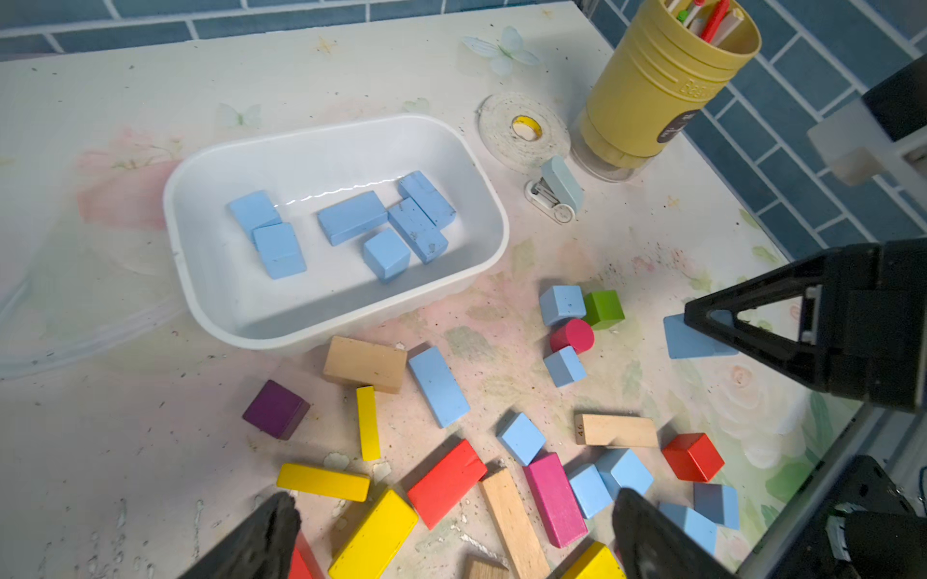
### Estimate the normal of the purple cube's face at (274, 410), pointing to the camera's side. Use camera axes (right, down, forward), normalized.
[0.23, -0.37, -0.90]

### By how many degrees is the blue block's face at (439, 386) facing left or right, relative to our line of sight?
right by 11°

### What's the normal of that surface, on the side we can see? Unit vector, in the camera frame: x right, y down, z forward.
[0.26, -0.43, -0.86]

